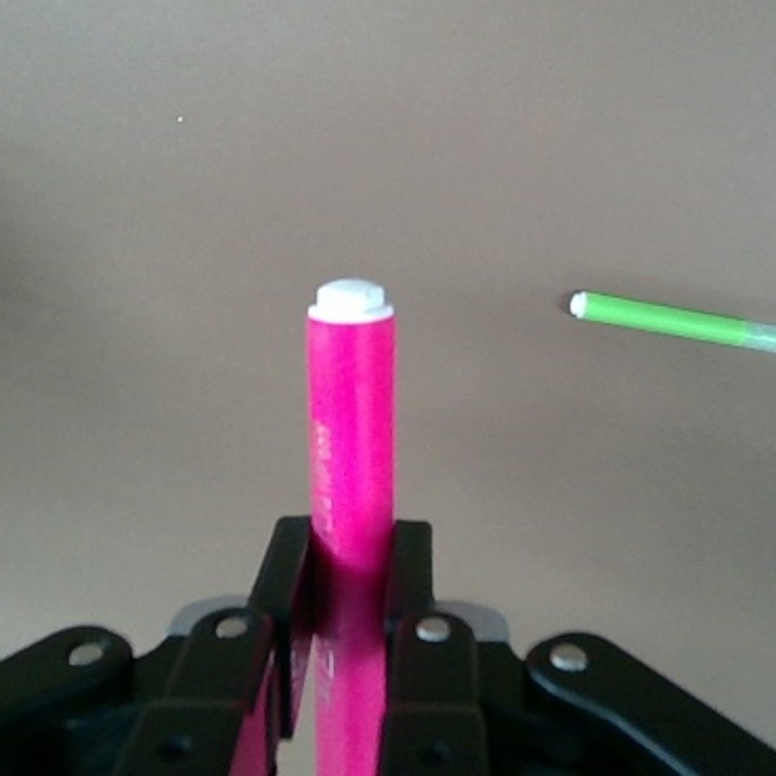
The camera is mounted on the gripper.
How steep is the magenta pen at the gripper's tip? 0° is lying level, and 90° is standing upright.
7 degrees.
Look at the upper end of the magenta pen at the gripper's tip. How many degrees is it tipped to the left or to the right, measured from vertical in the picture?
0 degrees.
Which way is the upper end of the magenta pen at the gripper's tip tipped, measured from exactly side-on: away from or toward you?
Toward.
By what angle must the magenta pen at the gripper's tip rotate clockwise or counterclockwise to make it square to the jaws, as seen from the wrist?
Turn it 2 degrees CCW.
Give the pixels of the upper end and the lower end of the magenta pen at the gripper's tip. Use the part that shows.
(353, 279) and (351, 775)
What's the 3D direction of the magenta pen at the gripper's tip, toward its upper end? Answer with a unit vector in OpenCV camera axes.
x=0.01, y=-0.97, z=-0.24
